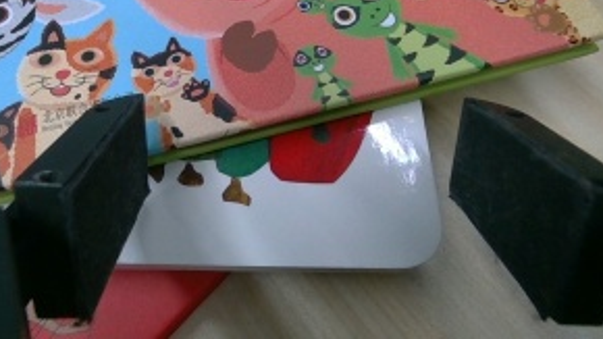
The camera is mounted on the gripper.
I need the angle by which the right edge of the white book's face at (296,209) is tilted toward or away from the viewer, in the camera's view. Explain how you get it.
Normal (right, down, forward): (0.06, -0.28, -0.96)
Result: 3 degrees away from the viewer
